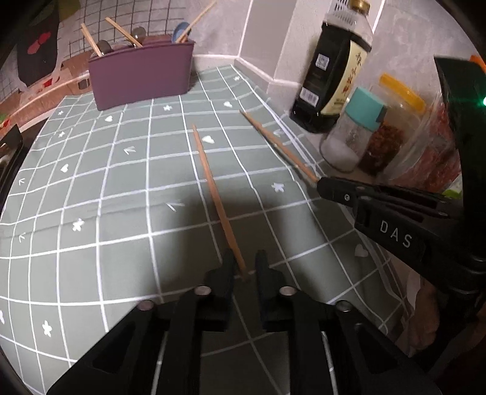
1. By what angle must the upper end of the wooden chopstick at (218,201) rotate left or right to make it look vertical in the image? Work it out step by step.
Ends: upper (192,124); lower (246,278)
Result: Turn it 19 degrees right
